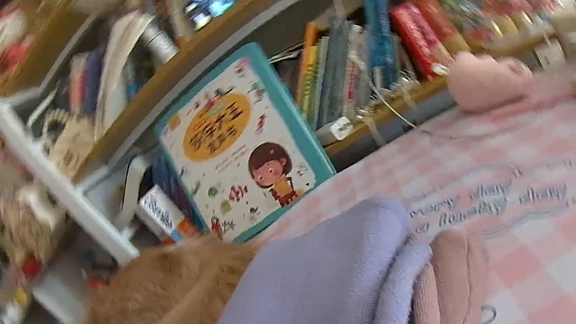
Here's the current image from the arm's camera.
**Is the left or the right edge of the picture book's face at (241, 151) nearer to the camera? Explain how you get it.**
Normal (right, down, forward): x=-0.38, y=0.03, z=-0.92
Result: The right edge.

